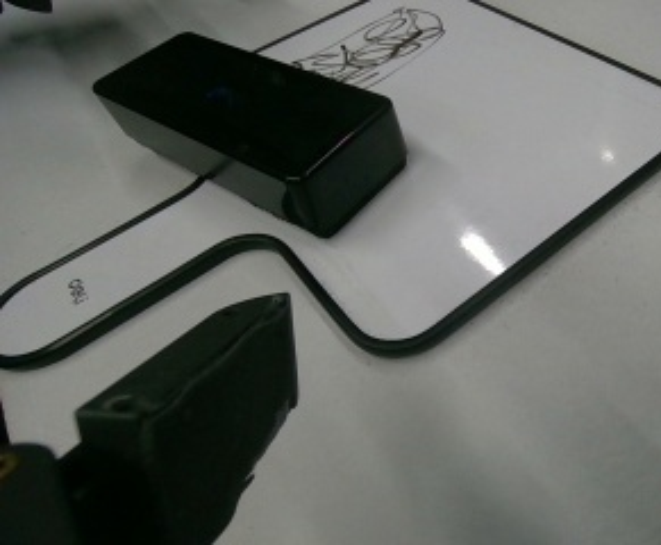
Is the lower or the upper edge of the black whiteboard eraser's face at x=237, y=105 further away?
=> the upper edge
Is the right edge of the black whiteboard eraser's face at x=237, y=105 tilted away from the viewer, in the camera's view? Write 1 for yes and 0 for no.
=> 0
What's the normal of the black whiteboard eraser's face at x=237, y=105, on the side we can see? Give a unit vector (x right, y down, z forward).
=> [-0.35, -0.58, -0.74]
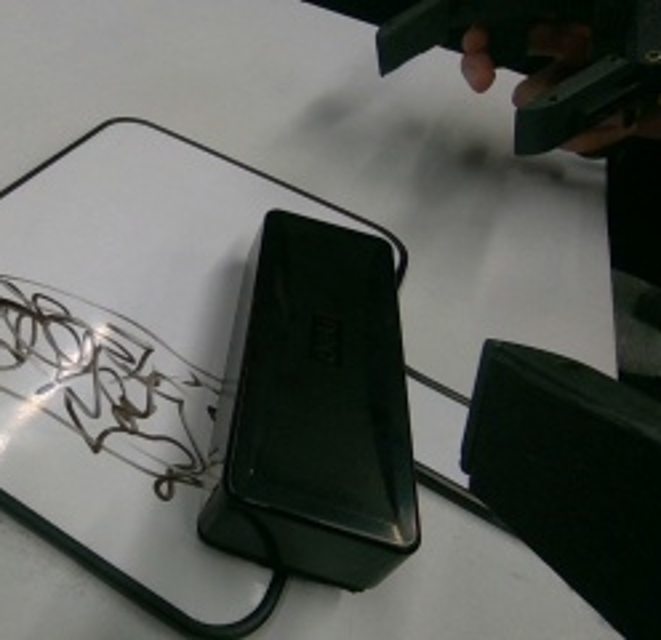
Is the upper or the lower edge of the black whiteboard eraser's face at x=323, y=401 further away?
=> the upper edge
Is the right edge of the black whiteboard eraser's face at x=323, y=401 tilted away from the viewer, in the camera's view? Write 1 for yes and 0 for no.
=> 1
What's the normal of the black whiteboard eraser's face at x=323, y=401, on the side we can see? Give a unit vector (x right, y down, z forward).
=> [0.39, -0.67, -0.64]
